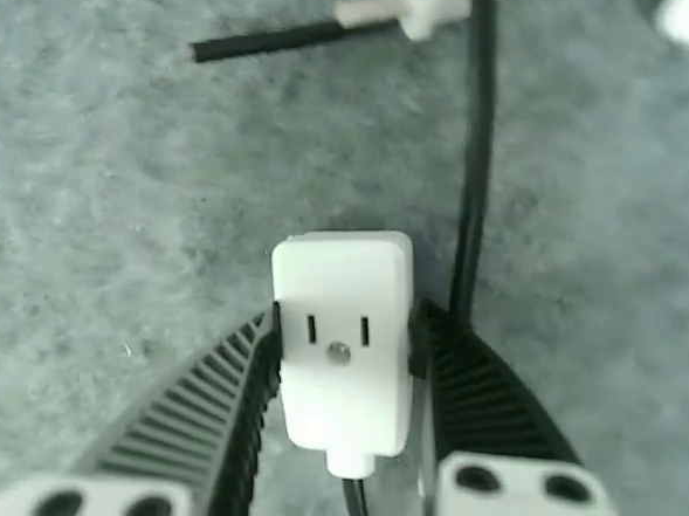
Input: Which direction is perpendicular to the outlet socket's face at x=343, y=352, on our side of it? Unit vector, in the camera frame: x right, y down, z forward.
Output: (-0.19, 0.23, -0.96)
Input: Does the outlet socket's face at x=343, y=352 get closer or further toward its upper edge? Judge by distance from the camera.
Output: Closer.
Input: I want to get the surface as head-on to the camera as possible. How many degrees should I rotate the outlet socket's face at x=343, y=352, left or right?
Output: Turn it right by 12°.
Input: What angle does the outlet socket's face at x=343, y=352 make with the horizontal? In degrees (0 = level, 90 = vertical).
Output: 6°.
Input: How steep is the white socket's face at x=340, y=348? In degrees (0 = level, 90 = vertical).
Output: 6°.
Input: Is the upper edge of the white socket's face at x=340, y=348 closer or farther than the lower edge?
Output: Closer.
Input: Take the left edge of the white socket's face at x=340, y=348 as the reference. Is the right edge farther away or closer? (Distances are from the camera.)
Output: Closer.
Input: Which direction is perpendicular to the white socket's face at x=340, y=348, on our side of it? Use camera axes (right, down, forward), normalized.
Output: (-0.19, 0.23, -0.96)
